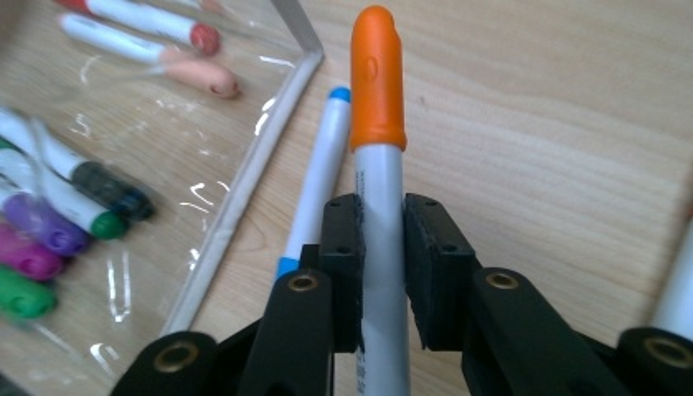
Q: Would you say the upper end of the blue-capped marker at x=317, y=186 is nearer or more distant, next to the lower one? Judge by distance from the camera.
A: More distant
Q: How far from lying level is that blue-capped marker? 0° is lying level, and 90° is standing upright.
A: 2 degrees
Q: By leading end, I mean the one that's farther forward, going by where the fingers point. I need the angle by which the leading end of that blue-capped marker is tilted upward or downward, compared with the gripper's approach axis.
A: 57 degrees upward
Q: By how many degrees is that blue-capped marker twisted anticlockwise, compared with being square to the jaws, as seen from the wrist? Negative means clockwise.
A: -18
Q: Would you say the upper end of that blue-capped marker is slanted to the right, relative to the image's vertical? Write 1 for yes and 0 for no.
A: 1
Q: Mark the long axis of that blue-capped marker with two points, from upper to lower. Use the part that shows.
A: x=348, y=87 and x=286, y=284
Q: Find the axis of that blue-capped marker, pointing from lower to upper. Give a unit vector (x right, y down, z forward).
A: (0.27, -0.93, 0.25)
